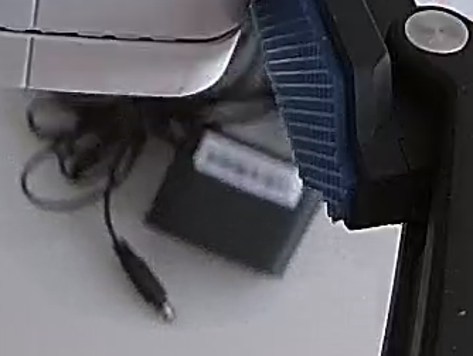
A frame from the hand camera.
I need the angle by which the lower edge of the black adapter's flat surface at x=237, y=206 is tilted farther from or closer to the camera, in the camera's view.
farther from the camera by 2 deg
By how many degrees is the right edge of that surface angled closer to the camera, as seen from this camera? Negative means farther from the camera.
-2
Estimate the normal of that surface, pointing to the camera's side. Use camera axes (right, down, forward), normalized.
(0.03, 0.00, -1.00)
